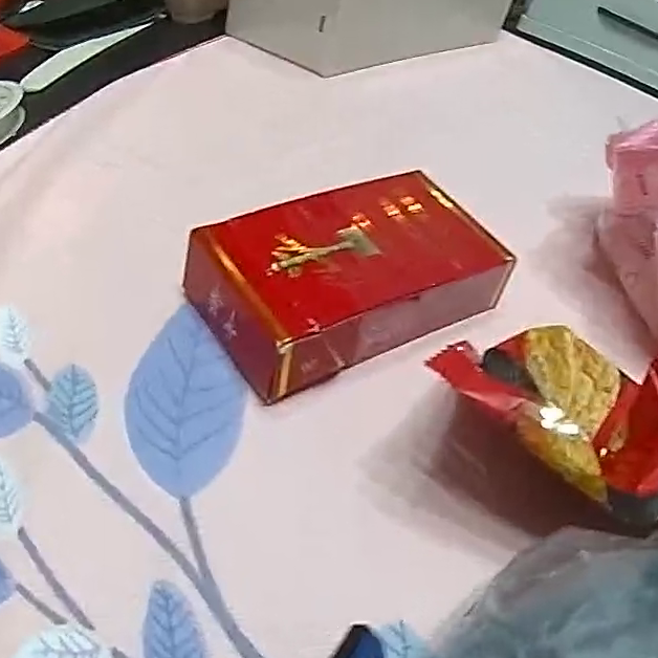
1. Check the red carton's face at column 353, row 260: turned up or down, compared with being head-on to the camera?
up
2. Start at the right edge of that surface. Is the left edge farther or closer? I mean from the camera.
closer
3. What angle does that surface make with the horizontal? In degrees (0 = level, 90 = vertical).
2 degrees
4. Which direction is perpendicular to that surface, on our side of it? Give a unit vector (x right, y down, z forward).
x=0.11, y=-0.70, z=-0.70
